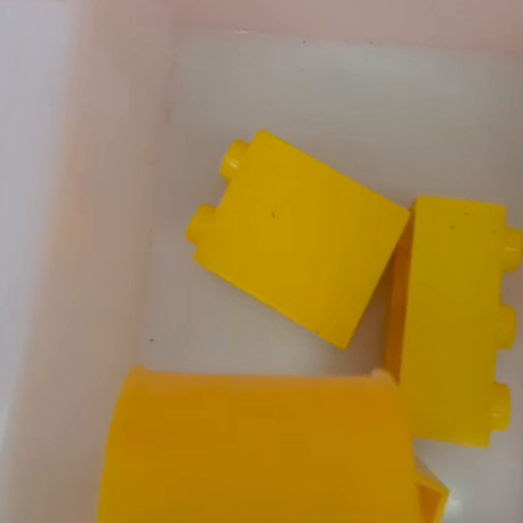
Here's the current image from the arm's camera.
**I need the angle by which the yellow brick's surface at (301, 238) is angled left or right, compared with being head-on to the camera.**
Left by 3 degrees.

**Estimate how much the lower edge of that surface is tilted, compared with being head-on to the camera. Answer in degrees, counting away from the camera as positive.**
-3

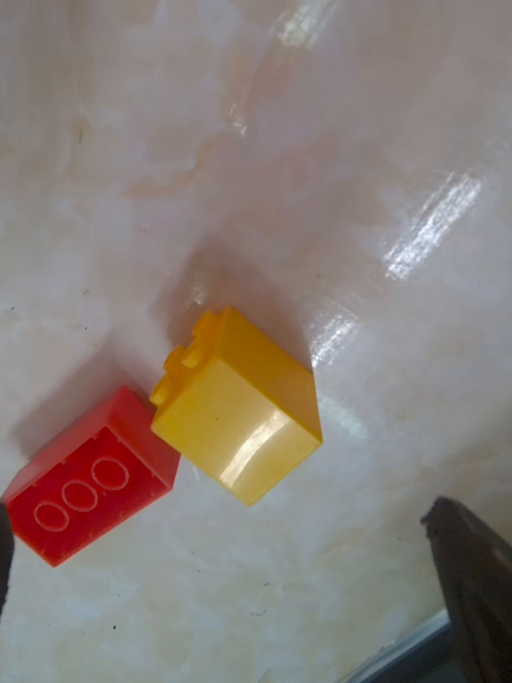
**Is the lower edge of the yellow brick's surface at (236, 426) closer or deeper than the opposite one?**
Deeper.

